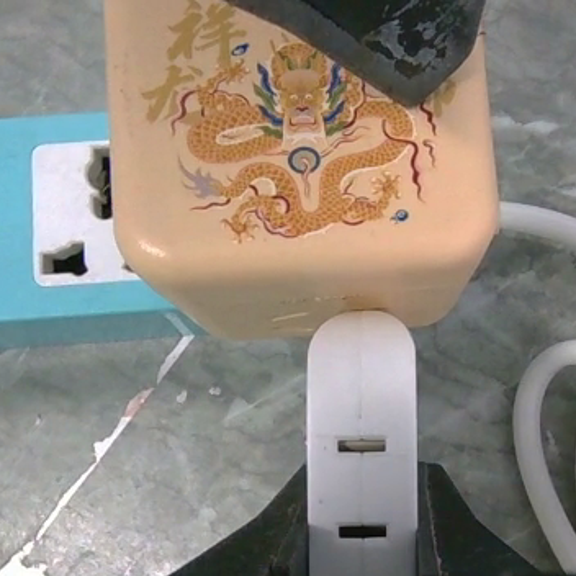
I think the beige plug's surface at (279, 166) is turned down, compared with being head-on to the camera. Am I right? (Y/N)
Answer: N
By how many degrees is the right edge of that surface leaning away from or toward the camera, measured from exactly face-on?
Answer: 8° toward the camera
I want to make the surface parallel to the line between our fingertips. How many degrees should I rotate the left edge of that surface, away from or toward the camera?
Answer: Turn it 3° away from the camera
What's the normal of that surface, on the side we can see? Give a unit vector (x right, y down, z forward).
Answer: x=-0.12, y=-0.20, z=-0.97
